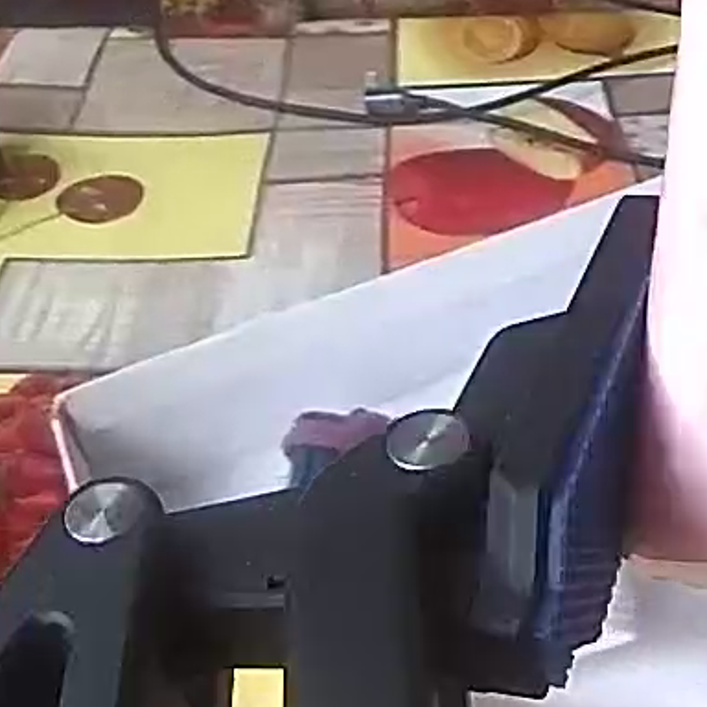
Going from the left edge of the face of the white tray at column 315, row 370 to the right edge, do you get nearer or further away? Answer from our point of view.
further away

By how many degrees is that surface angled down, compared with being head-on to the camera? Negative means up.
25

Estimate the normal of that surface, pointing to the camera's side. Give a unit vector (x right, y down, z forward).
(0.38, 0.38, -0.84)

